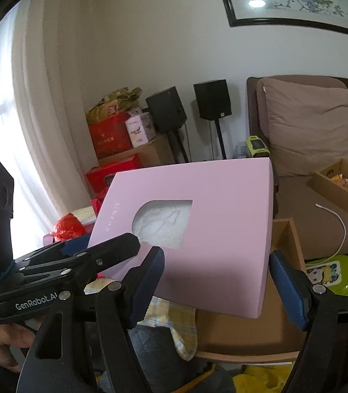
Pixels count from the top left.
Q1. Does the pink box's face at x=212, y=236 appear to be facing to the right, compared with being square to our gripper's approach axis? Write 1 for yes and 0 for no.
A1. 0

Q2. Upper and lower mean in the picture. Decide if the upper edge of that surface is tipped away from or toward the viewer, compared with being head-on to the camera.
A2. away from the viewer

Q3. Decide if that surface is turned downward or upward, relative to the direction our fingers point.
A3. upward

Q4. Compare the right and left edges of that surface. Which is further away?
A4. the left edge

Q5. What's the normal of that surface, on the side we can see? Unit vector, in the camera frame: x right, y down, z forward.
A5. x=-0.44, y=-0.47, z=-0.76

